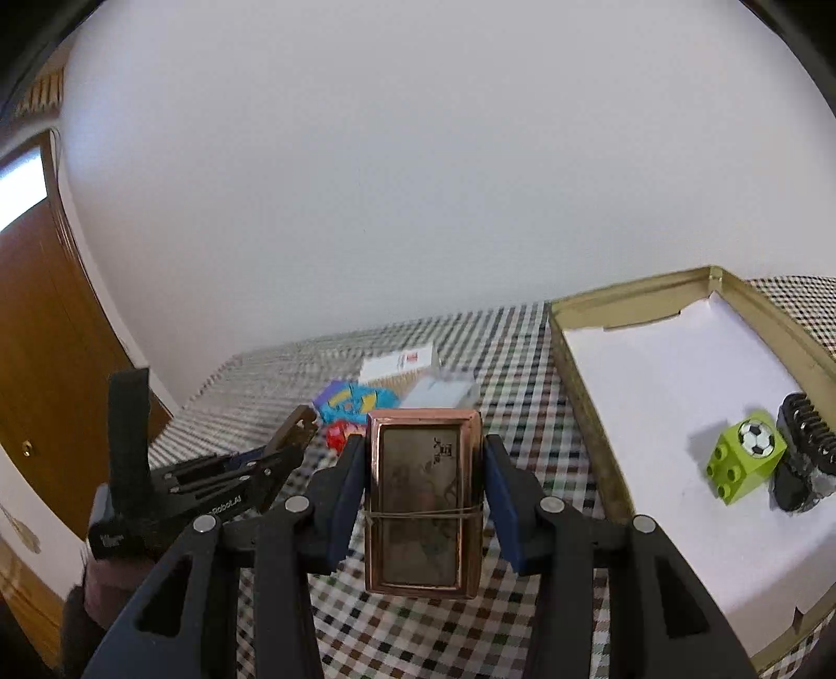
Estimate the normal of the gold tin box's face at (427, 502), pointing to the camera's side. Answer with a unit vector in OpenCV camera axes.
x=-0.12, y=-0.38, z=-0.92
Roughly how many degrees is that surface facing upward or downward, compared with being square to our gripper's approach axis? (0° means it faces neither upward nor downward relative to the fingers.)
34 degrees upward
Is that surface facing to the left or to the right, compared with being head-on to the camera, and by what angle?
5 degrees to the left
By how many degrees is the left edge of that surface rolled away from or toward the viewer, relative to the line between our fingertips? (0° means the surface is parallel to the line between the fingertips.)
6 degrees away from the viewer
